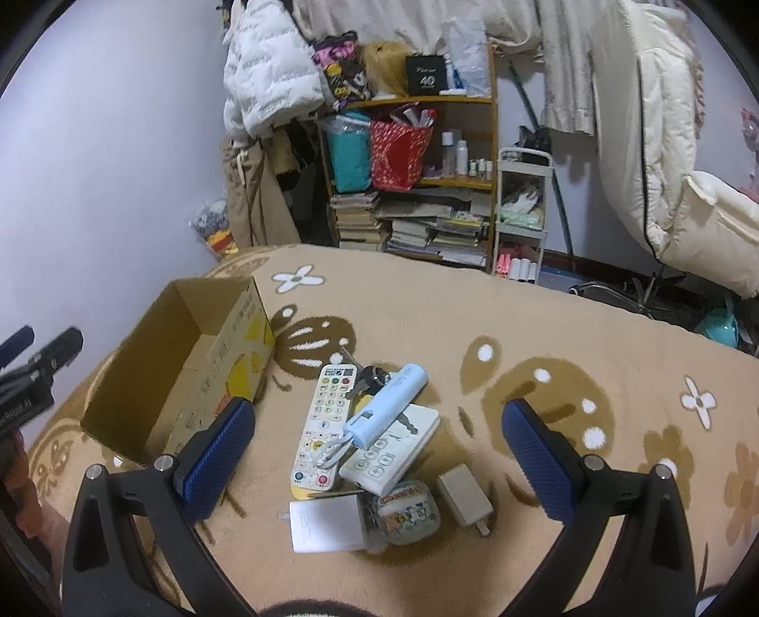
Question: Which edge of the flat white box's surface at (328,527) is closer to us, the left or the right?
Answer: right

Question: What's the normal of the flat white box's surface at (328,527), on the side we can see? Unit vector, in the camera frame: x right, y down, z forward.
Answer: [-0.09, -0.72, -0.69]

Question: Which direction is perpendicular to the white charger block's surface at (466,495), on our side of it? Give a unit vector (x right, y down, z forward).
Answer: [-0.09, -0.73, -0.68]

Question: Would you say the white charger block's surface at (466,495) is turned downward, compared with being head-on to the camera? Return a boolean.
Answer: false

